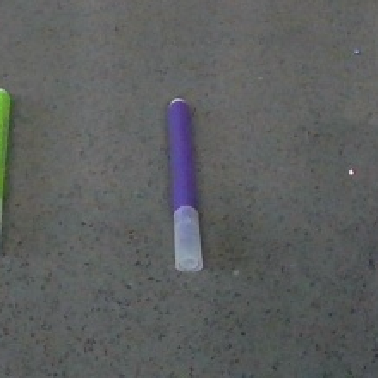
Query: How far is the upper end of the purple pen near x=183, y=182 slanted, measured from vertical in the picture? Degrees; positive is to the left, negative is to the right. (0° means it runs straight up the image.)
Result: 5
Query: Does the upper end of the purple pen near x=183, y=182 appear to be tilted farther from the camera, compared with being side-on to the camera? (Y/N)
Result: Y
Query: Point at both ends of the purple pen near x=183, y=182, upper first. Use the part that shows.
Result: x=176, y=98 and x=190, y=271
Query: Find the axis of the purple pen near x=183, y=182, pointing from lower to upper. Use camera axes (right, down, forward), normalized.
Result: x=-0.06, y=-0.75, z=0.66
